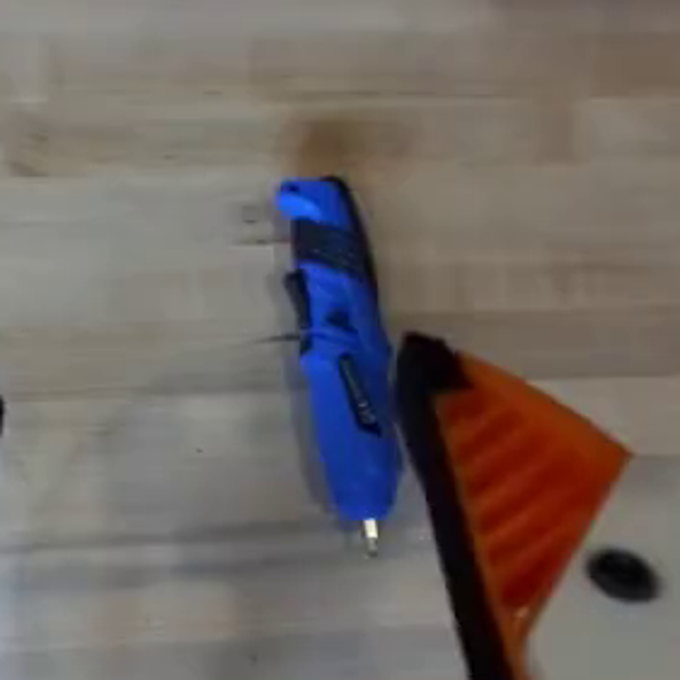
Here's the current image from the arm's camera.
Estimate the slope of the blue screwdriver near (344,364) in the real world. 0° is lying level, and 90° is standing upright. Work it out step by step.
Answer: Ends: lower (366,556); upper (322,173)
Axis, upper to lower (right, down, forward): [0.11, 0.97, -0.22]
Up: [0.29, -0.19, -0.94]
Result: 3 degrees.
